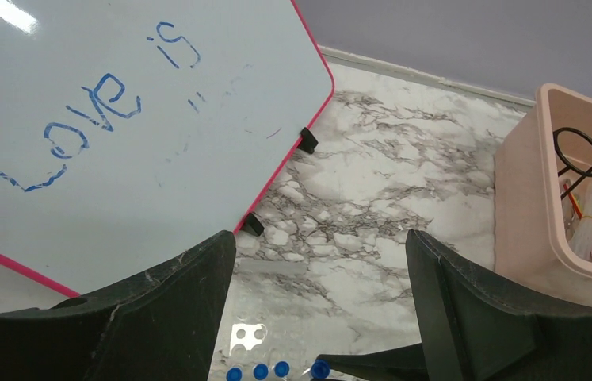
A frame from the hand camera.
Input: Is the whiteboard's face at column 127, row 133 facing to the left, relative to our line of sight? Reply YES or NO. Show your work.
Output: Normal (right, down, forward): x=0.71, y=0.05, z=-0.70
Result: NO
